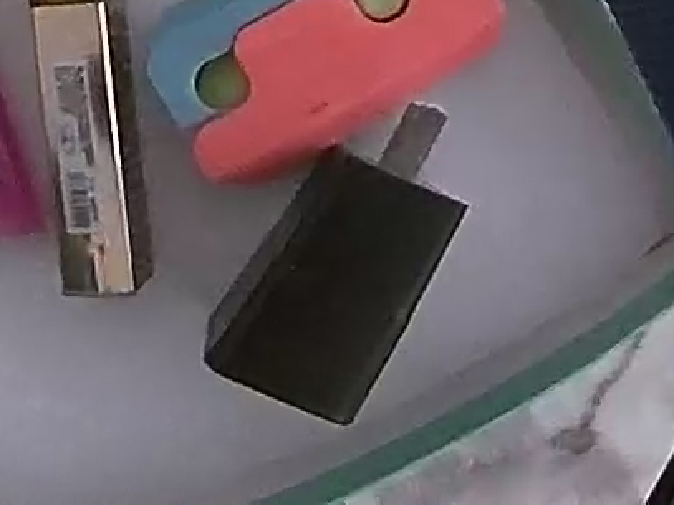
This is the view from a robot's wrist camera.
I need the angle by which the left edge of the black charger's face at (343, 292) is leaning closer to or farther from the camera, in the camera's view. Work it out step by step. Normal (right, down, forward): x=0.08, y=0.15, z=-0.99
Result: 5 deg closer to the camera.
